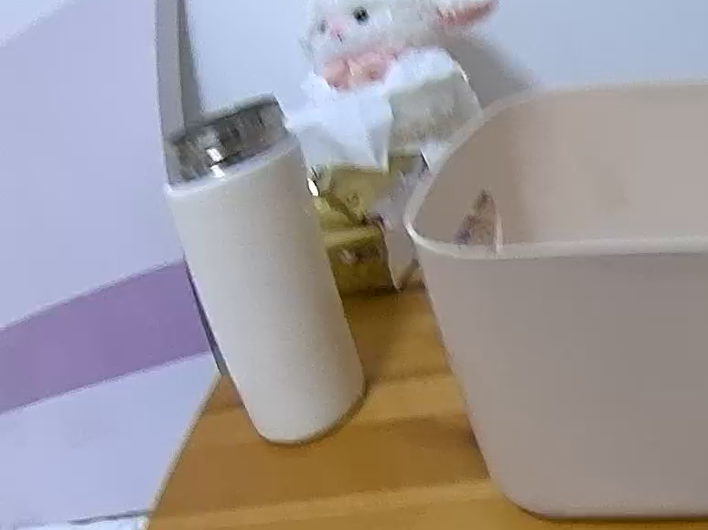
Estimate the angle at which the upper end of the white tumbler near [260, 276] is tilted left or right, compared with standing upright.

Right by 2°

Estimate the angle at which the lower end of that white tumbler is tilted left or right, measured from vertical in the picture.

Right by 16°

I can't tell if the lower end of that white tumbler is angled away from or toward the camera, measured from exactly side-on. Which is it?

Away

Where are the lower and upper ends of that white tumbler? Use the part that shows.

[316, 436] and [220, 112]

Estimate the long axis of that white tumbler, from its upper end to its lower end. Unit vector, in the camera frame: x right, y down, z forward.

(0.25, 0.89, 0.39)

